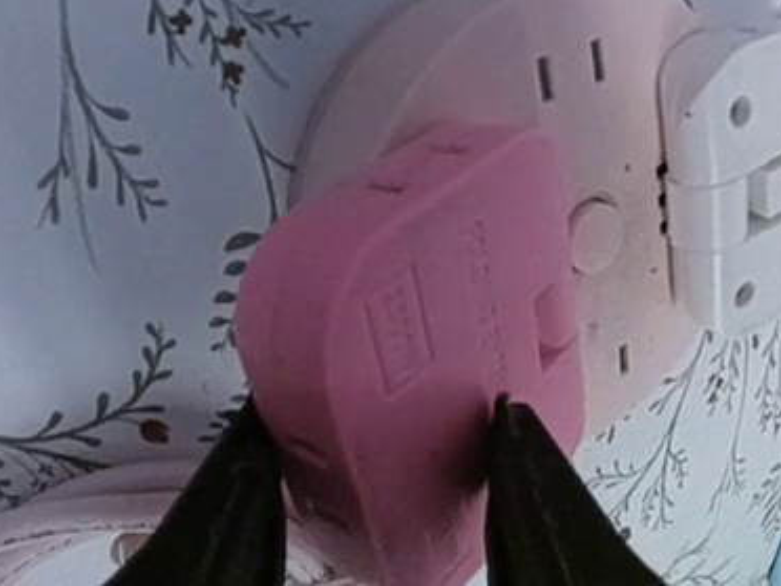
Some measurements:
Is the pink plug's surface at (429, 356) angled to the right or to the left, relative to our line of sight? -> Right
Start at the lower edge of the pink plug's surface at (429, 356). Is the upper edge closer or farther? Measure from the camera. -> Closer
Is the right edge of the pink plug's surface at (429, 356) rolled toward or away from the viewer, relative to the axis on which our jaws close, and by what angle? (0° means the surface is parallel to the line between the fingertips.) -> Away by 44°
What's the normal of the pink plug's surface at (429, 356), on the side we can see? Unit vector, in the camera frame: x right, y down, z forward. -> (0.69, 0.19, -0.69)
